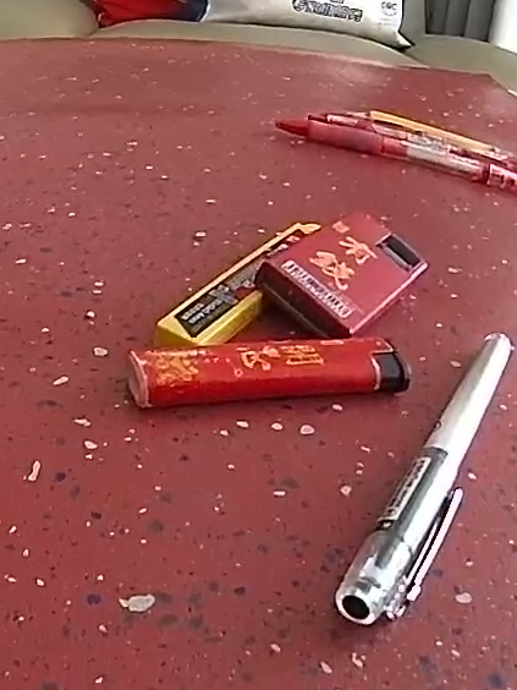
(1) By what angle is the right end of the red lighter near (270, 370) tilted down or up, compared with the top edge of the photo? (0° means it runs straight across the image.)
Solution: Up by 3 deg
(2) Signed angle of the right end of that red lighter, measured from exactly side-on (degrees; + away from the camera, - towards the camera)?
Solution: 23
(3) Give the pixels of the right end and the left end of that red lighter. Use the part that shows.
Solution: (409, 364) and (130, 381)
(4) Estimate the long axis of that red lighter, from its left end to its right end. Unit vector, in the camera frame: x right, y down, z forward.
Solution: (0.93, -0.06, 0.36)
